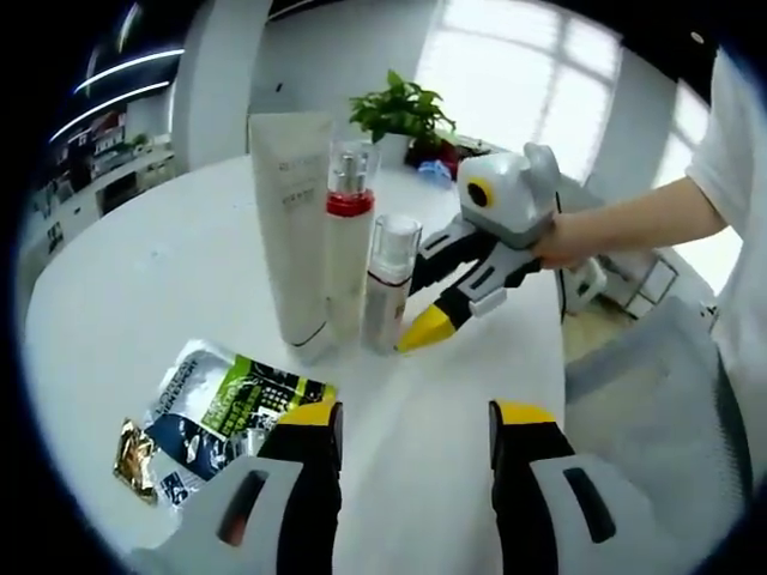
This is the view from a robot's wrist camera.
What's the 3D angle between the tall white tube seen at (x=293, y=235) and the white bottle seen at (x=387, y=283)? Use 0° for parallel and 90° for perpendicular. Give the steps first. Ends: upper (x=292, y=110); lower (x=314, y=360)
Axis, lower to upper (right, down, forward): (0.09, -0.77, -0.63)
Other ends: upper (x=401, y=215); lower (x=375, y=351)
Other axis, lower to upper: (0.14, -0.82, -0.55)
Result: 6 degrees.
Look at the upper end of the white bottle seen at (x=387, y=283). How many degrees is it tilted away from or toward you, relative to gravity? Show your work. Ends: upper (x=401, y=215); lower (x=375, y=351)
Axis, lower to upper (right, down, forward): (0.14, -0.82, -0.55)
Up: (0.14, -0.77, -0.62)
Result: Away from me by 5 degrees.
